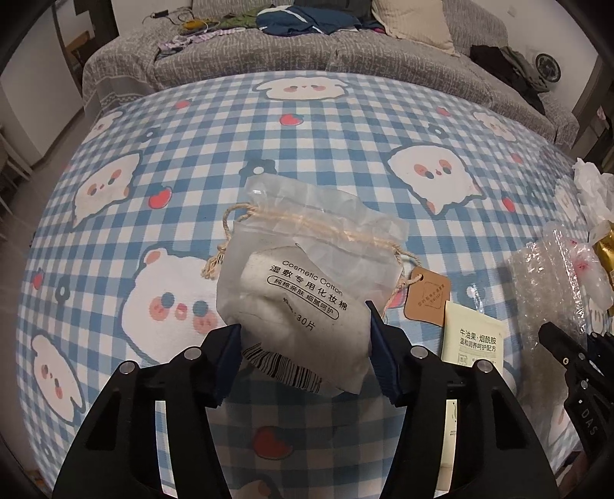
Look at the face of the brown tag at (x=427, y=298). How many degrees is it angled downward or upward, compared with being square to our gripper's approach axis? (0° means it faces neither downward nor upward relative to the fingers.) upward by 38 degrees
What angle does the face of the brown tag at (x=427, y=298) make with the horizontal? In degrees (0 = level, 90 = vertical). 2 degrees
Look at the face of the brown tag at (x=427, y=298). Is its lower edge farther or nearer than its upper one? nearer
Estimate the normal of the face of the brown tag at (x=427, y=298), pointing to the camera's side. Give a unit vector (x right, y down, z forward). [0.03, -0.40, -0.92]
